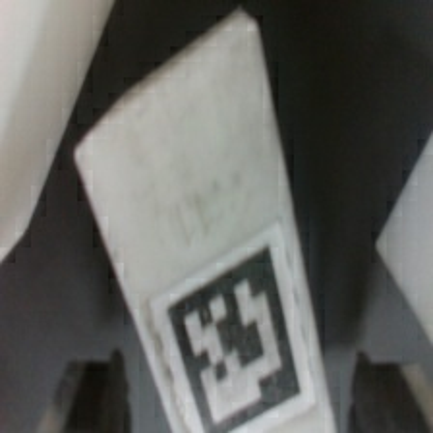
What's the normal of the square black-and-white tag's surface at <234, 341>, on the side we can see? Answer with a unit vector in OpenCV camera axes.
[0.02, 0.41, -0.91]
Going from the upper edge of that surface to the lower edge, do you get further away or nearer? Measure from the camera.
Further away
